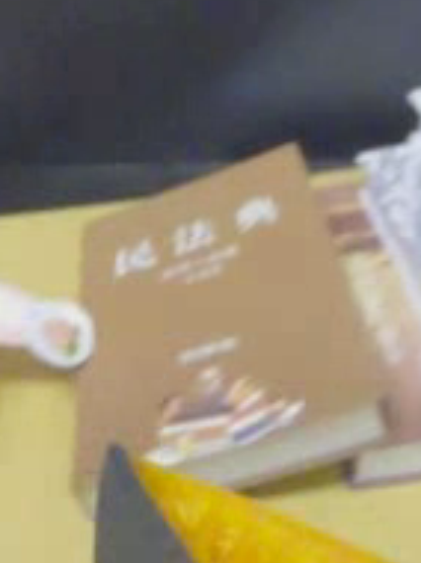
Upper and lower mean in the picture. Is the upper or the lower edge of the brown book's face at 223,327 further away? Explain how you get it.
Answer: Normal (right, down, forward): [-0.35, -0.72, -0.59]
Result: the upper edge
